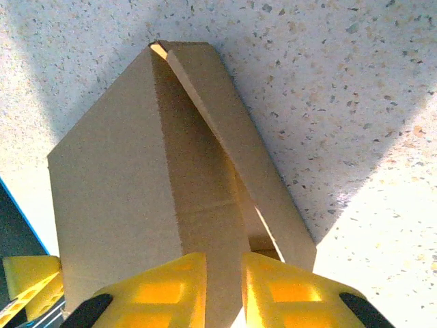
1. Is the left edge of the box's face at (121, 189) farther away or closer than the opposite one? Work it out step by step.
Normal (right, down, forward): [-0.67, 0.07, -0.74]
Result: Farther away
